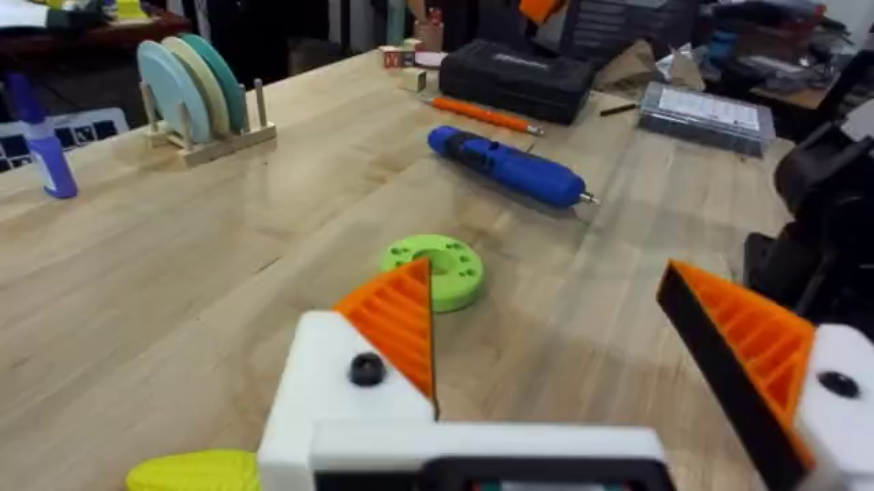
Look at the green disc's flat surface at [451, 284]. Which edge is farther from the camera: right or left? right
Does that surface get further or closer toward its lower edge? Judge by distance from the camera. closer
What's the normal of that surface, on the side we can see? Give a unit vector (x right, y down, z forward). (0.11, -0.80, -0.60)
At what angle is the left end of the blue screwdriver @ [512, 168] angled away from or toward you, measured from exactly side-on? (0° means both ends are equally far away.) away by 26 degrees
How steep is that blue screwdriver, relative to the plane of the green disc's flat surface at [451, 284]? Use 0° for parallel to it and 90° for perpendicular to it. 3 degrees
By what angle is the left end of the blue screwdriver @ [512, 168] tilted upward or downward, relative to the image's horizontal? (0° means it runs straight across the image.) up by 22 degrees
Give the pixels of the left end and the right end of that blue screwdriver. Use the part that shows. [429, 134] and [598, 203]
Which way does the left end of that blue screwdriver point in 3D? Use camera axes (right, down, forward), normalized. (-0.77, -0.42, 0.49)
